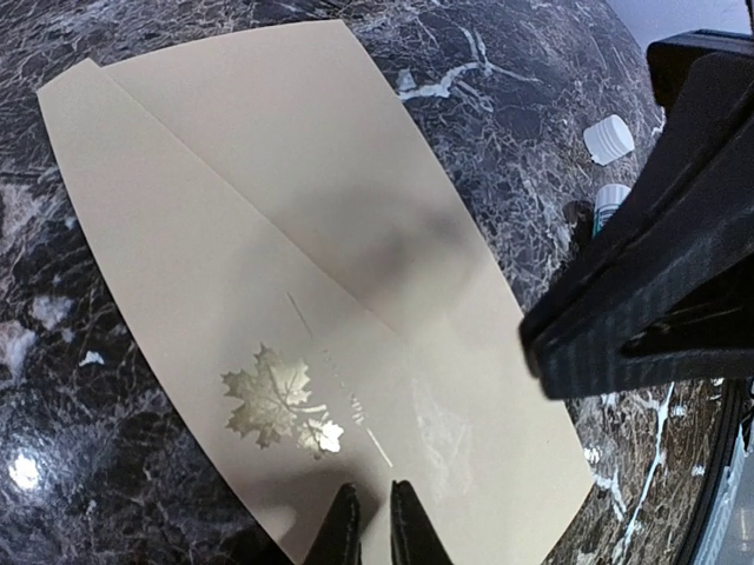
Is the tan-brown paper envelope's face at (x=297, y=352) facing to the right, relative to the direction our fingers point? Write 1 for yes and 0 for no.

1

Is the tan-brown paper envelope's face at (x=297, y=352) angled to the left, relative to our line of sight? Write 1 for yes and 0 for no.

0

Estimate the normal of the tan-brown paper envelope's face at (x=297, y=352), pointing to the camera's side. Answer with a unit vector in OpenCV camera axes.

x=0.46, y=-0.23, z=-0.86

